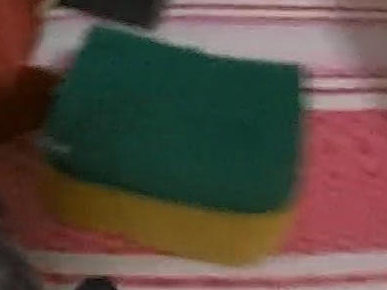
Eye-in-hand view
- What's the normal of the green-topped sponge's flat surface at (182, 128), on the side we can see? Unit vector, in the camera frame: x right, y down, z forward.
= x=0.13, y=-0.60, z=-0.79
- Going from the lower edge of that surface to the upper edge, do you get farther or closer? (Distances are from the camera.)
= Farther
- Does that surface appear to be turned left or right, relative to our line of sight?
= Right
